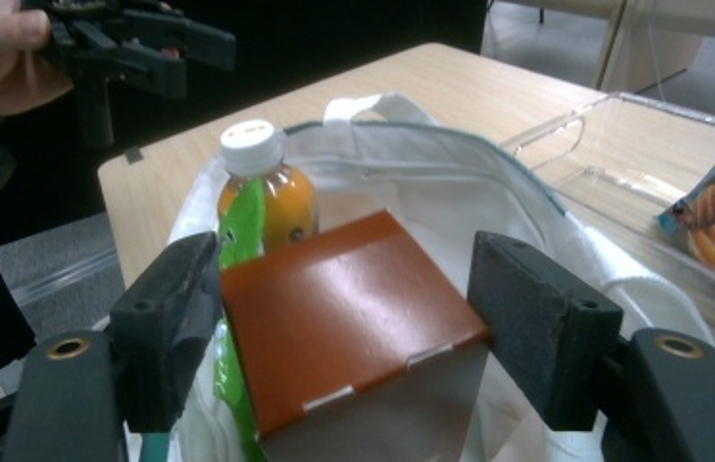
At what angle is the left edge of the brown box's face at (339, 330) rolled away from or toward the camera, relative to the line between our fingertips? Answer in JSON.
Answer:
{"direction": "away", "degrees": 7}
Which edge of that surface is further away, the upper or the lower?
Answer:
upper
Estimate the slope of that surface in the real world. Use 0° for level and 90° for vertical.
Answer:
5°
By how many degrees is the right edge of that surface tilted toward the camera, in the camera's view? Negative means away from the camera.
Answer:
3
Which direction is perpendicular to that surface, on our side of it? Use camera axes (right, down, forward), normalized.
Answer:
[-0.02, -0.69, -0.72]
